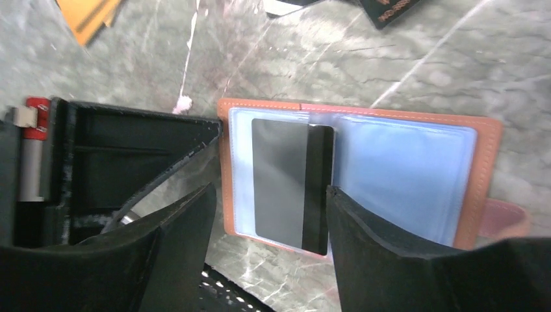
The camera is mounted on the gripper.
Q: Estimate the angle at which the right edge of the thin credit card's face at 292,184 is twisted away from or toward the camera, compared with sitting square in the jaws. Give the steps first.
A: Normal (right, down, forward): [-0.47, 0.26, -0.84]
Line between the fingertips: [1.00, 0.00, -0.02]
Result: 27° toward
